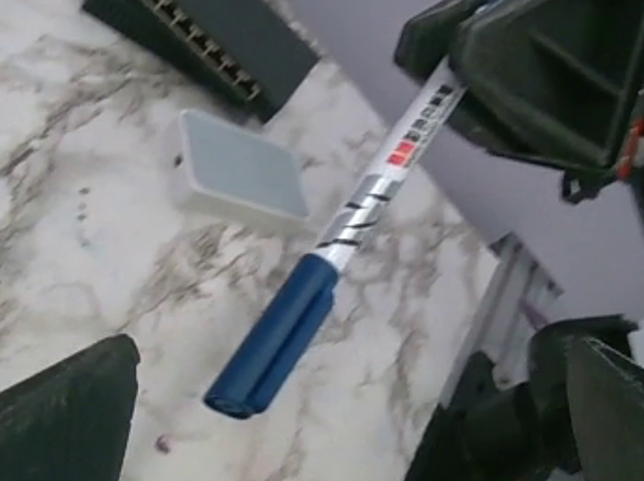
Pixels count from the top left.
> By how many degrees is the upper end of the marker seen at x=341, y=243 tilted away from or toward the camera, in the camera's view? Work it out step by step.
Ends: upper x=454, y=68; lower x=227, y=418
Axis, lower to upper (right, down, forward): x=0.51, y=-0.76, z=0.40
Result: Away by 26°
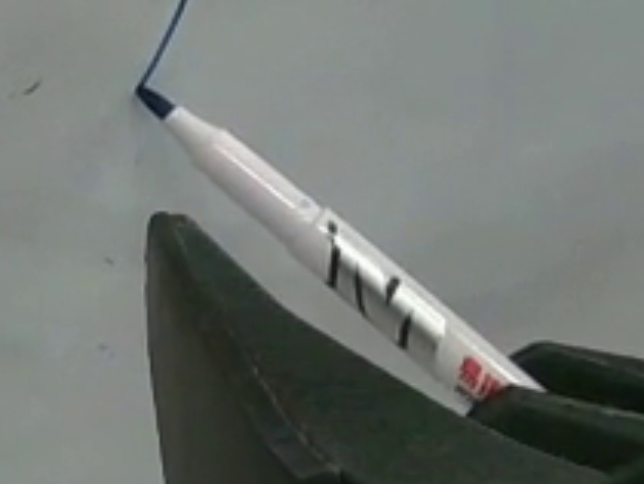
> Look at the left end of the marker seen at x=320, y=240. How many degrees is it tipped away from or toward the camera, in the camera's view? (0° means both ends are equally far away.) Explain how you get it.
Ends: left x=138, y=87; right x=518, y=409
Axis, right to left (right, down, forward): x=-0.76, y=-0.65, z=-0.04
Result: Toward by 2°
